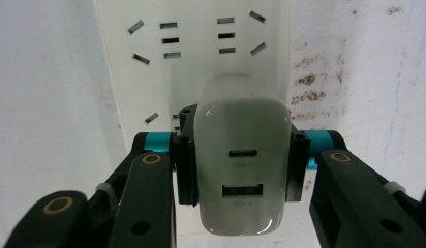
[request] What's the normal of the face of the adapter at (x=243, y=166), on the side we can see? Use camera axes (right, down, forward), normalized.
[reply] x=0.02, y=0.30, z=-0.95
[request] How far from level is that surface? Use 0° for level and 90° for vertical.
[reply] 3°
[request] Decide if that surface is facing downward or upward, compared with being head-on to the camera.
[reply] down
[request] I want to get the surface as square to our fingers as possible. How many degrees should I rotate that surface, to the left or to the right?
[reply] 0°
